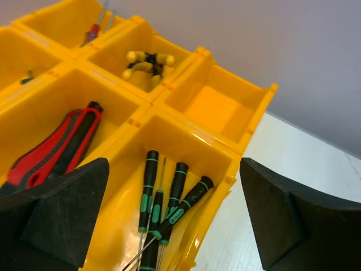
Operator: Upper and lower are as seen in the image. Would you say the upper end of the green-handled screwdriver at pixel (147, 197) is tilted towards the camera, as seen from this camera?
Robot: no
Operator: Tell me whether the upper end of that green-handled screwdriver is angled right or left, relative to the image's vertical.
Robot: right
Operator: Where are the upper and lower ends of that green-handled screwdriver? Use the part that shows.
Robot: (153, 150) and (139, 251)
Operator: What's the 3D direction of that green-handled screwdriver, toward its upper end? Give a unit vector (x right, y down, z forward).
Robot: x=0.07, y=-0.85, z=0.52
